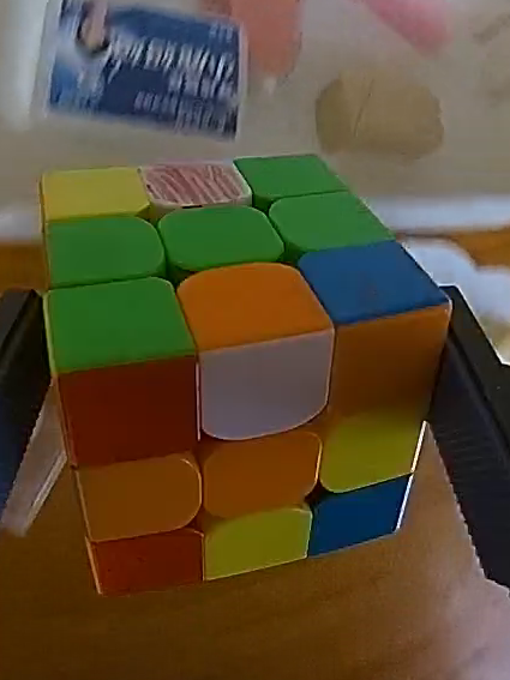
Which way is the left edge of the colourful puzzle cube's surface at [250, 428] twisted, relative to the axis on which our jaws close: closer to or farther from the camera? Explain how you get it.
Normal (right, down, forward): [0.32, 0.54, -0.78]
Line between the fingertips: [1.00, 0.00, 0.06]
Result: closer

